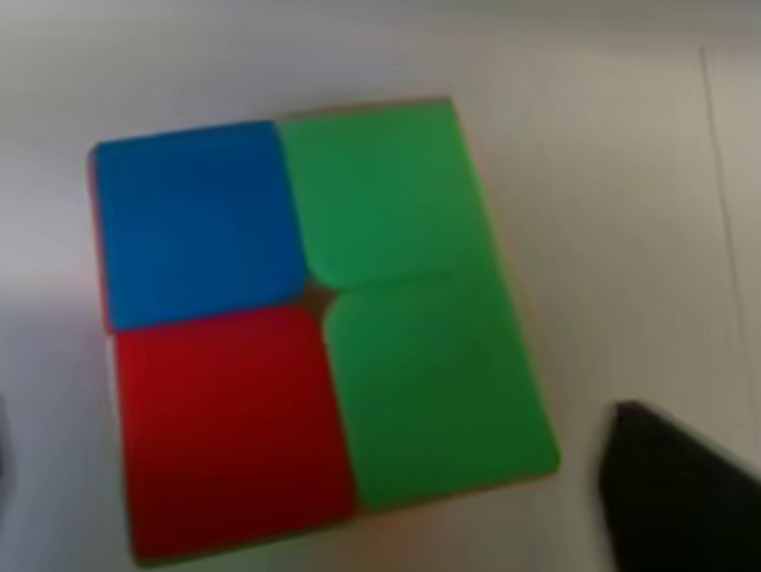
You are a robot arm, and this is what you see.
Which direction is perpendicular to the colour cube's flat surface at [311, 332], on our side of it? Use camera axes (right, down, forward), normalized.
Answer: (0.21, -0.26, -0.94)
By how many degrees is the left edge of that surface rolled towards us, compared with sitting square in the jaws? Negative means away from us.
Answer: 6
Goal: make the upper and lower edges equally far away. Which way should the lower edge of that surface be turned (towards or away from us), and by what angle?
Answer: turn it away from us by 11 deg
